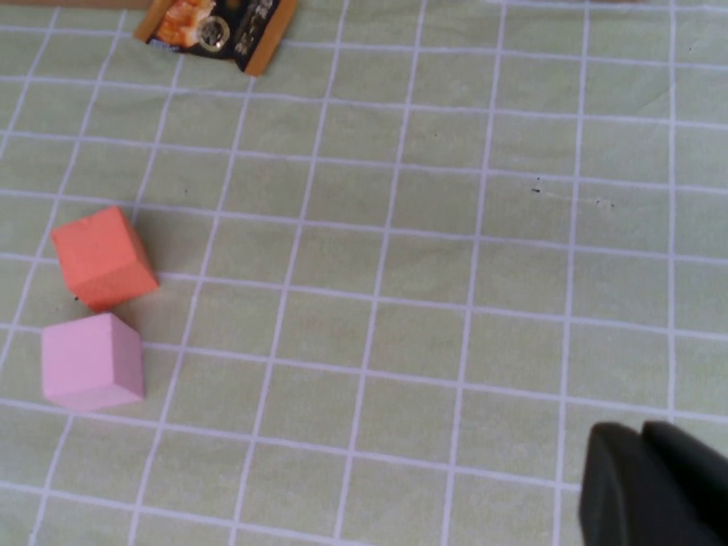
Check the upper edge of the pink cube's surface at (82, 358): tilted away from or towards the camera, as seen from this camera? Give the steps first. Normal (right, down, forward): [-0.11, -0.38, -0.92]
Result: away
